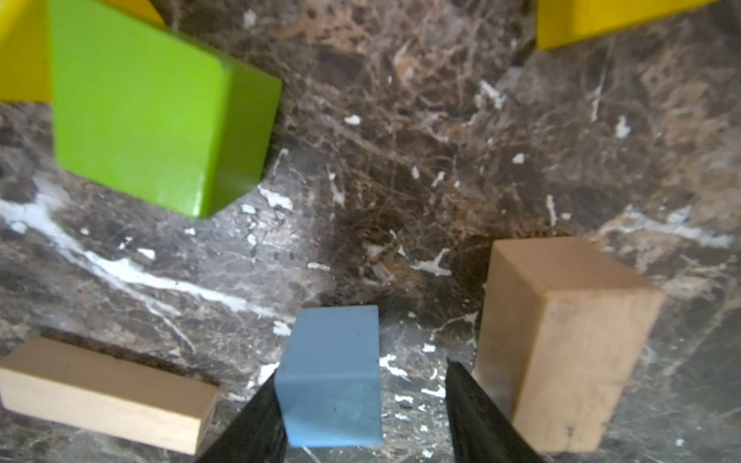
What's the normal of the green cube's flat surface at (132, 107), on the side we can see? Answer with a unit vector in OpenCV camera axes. (0.01, 0.40, -0.92)
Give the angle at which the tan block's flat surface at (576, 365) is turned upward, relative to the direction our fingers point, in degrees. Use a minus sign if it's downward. 4
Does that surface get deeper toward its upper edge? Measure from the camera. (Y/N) N
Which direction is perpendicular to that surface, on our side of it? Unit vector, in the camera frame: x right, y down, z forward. (-0.02, 0.39, -0.92)
